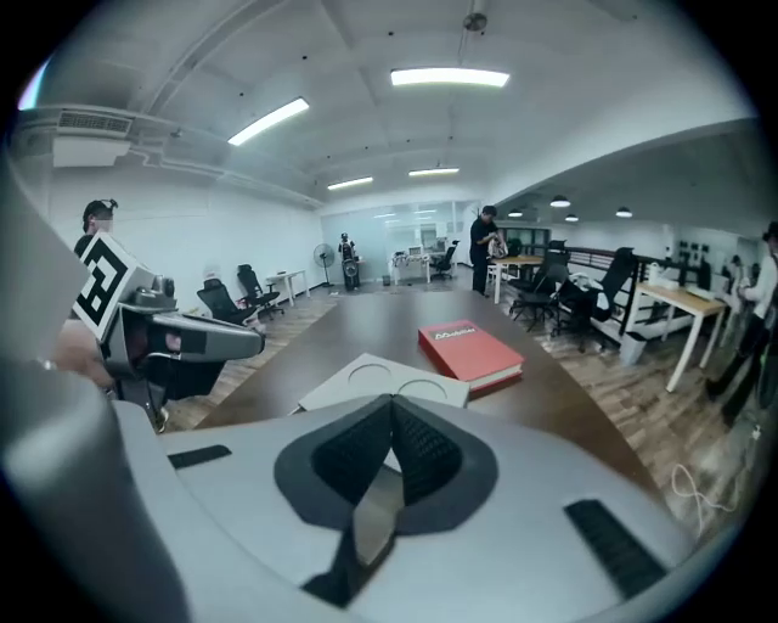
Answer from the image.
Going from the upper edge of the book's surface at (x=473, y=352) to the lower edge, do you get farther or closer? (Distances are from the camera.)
closer
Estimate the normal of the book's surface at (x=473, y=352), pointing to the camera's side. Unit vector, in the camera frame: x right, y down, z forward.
(-0.08, -0.94, -0.34)
